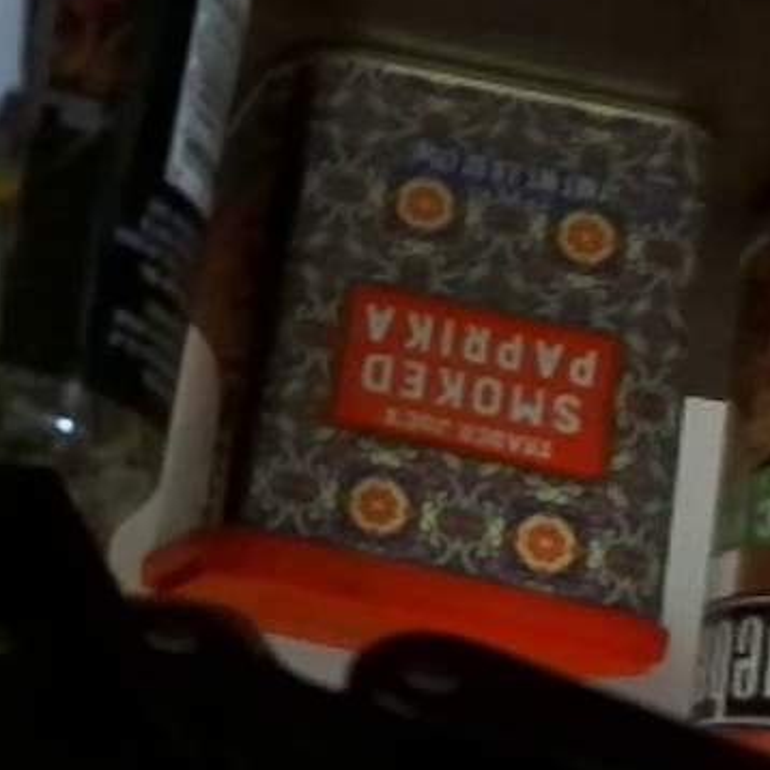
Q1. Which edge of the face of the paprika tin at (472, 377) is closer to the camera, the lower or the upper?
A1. Lower.

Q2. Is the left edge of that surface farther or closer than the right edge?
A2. Closer.

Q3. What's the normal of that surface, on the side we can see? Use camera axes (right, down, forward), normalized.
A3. x=0.36, y=-0.23, z=-0.90

